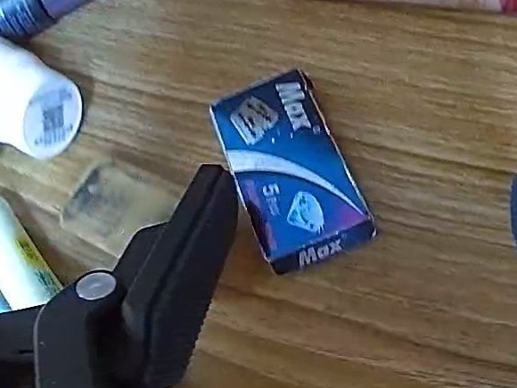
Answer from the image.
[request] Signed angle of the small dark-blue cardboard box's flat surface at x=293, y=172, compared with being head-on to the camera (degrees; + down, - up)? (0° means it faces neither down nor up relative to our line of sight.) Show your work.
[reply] Normal (right, down, forward): x=-0.24, y=-0.36, z=-0.90
Result: -24
